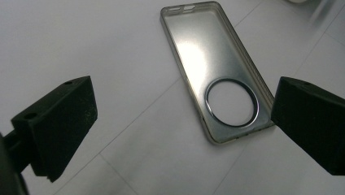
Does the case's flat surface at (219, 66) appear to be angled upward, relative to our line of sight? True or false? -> true
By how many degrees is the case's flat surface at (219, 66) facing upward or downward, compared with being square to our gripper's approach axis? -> 40 degrees up
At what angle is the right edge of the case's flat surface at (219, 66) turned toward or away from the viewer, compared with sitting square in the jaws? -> 7 degrees away
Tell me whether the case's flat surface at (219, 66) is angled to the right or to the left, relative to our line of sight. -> right
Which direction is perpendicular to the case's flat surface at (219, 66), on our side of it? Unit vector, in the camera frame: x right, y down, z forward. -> (0.12, -0.38, -0.92)
